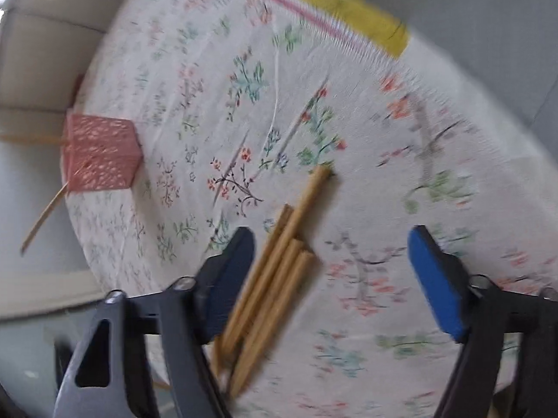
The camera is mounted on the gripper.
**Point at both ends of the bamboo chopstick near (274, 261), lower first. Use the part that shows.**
(226, 356) and (324, 164)

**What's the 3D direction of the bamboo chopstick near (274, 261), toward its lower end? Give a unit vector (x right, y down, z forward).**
x=-0.39, y=0.81, z=0.45

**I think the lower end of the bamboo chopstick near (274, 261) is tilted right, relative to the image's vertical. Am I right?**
no

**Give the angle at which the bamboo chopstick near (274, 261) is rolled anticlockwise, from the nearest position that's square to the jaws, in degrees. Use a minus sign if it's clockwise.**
-27

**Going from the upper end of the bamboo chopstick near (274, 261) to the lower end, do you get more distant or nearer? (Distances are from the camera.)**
more distant

